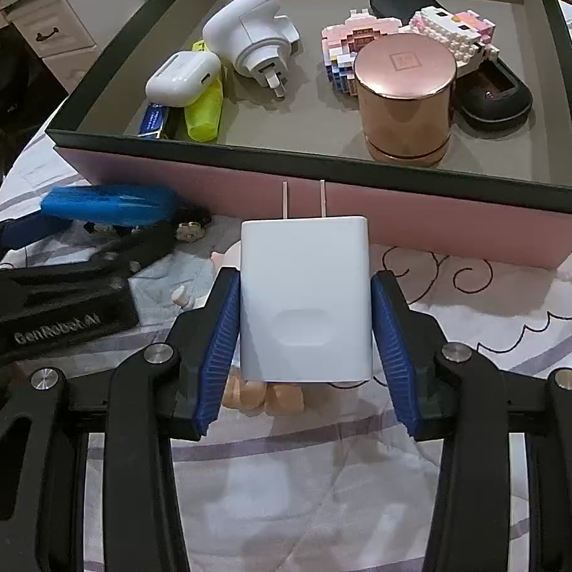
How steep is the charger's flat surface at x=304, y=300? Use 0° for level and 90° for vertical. 16°
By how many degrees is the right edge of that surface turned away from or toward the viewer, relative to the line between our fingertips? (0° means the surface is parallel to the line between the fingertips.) Toward the viewer by 6°
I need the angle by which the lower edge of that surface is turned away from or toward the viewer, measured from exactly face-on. Toward the viewer by 1°
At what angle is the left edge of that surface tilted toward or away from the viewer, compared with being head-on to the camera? Away from the viewer by 6°
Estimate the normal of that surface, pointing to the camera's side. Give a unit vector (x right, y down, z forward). x=-0.15, y=-0.06, z=-0.99
